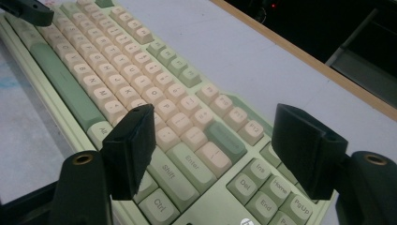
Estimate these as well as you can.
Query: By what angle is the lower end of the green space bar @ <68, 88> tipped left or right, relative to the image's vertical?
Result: 37 degrees right
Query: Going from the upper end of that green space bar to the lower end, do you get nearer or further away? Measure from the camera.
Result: nearer
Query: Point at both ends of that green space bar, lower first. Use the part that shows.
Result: <96, 125> and <35, 44>
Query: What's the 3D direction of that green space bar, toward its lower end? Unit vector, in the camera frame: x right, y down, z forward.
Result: [0.68, 0.65, -0.35]
